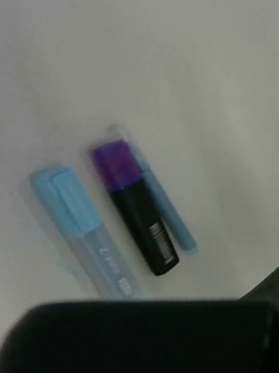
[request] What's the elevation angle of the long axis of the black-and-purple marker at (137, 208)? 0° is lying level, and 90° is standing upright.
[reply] 1°
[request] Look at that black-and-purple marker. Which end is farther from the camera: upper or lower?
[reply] The lower end
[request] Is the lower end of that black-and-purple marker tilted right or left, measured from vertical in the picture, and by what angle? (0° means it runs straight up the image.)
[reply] 26° right
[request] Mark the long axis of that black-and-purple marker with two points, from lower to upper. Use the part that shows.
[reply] (168, 271) and (106, 144)
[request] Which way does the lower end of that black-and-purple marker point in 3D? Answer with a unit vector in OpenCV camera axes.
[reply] (0.40, 0.91, 0.13)
